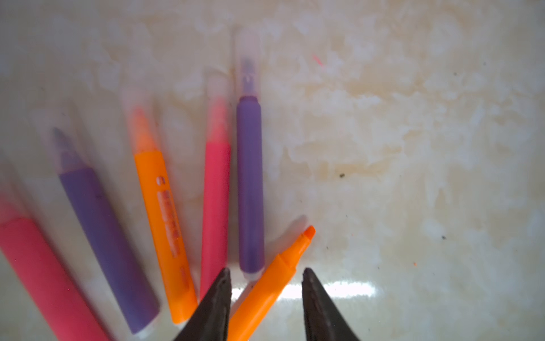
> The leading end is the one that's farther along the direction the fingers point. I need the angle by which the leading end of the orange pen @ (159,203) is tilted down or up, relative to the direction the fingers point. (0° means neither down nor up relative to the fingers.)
up by 61 degrees
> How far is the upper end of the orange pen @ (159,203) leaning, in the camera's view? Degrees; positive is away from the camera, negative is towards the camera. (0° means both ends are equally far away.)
2
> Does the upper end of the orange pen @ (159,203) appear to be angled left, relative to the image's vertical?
yes
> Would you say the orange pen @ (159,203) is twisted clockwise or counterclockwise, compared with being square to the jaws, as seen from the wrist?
counterclockwise
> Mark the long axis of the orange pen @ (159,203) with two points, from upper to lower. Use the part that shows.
(133,88) and (186,320)
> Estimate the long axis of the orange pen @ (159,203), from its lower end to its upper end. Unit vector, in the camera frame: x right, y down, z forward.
(-0.26, -0.97, 0.03)
